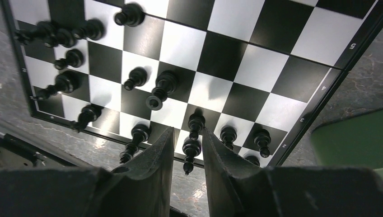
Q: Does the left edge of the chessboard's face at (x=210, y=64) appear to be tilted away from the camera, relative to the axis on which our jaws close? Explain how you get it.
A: Normal (right, down, forward): [-0.16, 0.52, -0.84]
Line between the fingertips: [1.00, -0.01, 0.01]
Result: Yes.
